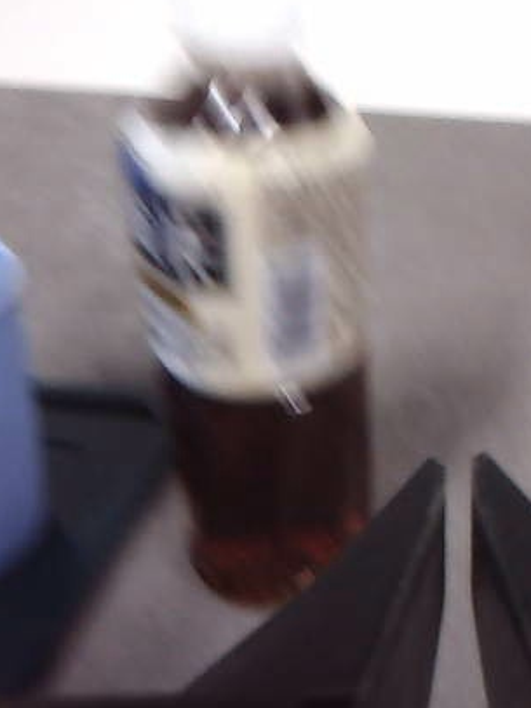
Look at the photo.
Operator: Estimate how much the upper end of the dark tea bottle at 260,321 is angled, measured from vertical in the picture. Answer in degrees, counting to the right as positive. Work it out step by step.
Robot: Ends: upper 226,46; lower 293,597
Result: -7
